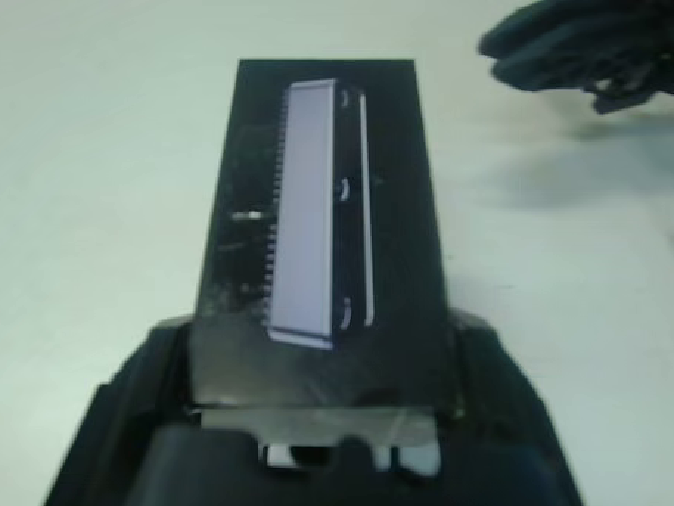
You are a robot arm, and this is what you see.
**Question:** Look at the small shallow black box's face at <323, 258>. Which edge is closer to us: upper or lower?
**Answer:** lower

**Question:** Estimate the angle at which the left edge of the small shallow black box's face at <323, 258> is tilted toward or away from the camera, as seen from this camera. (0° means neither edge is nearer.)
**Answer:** 3 deg away

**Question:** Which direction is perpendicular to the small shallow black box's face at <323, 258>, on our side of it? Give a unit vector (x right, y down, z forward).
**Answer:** (-0.01, -0.62, -0.79)

